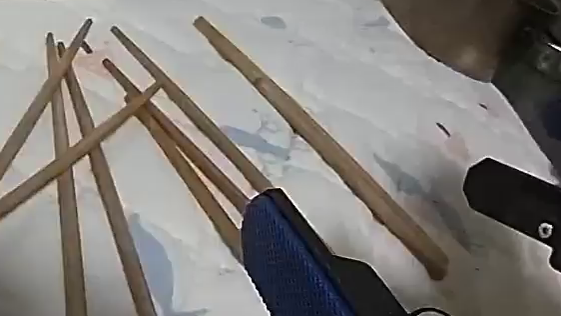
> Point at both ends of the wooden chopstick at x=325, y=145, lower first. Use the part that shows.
x=445, y=274 and x=195, y=20
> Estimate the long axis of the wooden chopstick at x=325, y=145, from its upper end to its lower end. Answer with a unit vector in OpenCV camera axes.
[0.66, 0.68, -0.32]
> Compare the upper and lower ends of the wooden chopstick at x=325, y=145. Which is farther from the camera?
Upper.
